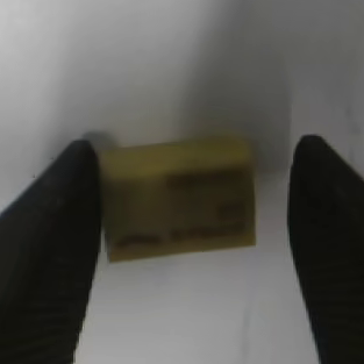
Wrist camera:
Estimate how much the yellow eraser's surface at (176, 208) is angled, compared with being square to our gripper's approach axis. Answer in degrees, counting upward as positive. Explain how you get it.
Normal (right, down, forward): [0.09, 0.38, -0.92]
Fingers: [0.01, -0.59, 0.81]
Result: 14

